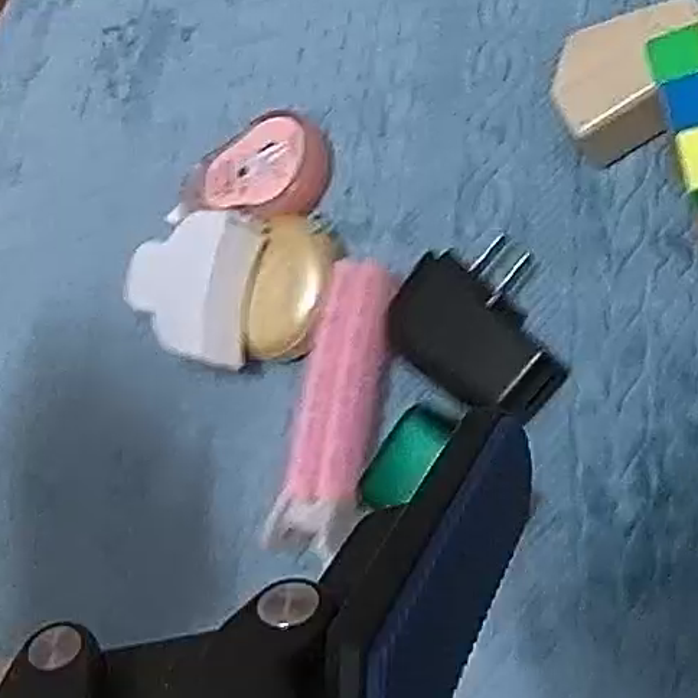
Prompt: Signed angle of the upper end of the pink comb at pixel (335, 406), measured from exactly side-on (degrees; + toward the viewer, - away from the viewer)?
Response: -6

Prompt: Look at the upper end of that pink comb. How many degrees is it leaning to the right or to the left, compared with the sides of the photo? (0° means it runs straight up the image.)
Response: 11° to the right

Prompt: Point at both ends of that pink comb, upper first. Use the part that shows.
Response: (368, 258) and (311, 555)

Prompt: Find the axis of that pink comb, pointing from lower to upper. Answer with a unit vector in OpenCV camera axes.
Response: (0.23, -0.96, 0.16)

